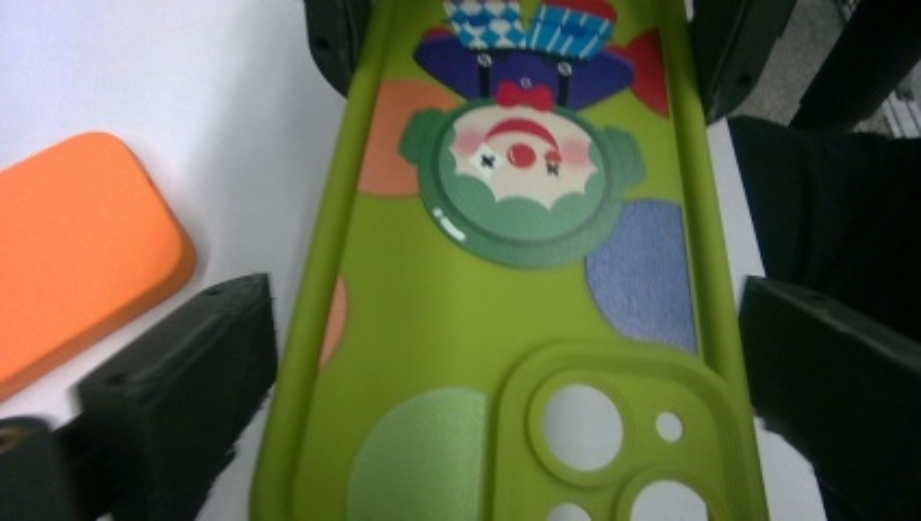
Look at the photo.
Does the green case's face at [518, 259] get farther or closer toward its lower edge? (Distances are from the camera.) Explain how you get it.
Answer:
Normal (right, down, forward): x=0.06, y=-0.41, z=-0.91
Result: Closer
